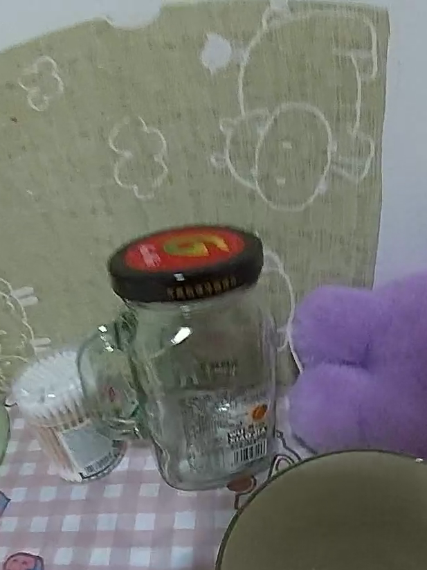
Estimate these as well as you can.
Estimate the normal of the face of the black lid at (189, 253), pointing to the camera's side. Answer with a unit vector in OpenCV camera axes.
(-0.09, -0.88, -0.47)

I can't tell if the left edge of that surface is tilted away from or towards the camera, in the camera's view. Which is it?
away

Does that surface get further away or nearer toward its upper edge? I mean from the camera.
further away

